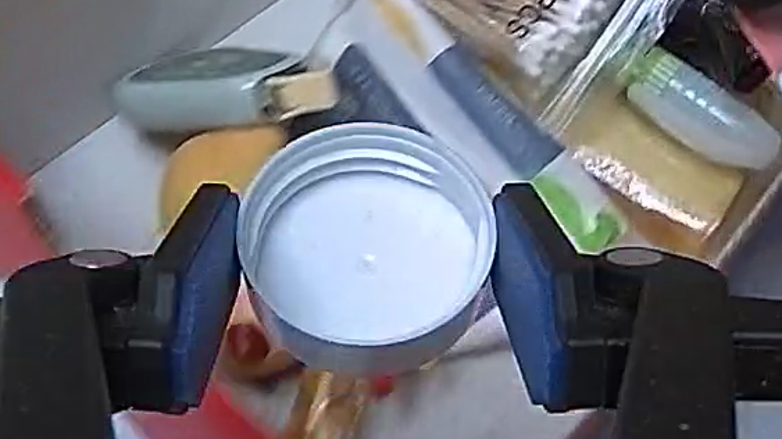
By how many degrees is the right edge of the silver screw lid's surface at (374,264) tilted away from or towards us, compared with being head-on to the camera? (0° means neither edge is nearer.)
4 degrees towards us
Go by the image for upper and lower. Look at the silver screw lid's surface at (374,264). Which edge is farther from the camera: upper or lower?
The upper edge
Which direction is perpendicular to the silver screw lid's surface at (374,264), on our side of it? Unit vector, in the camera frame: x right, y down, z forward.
[-0.04, -0.48, -0.87]
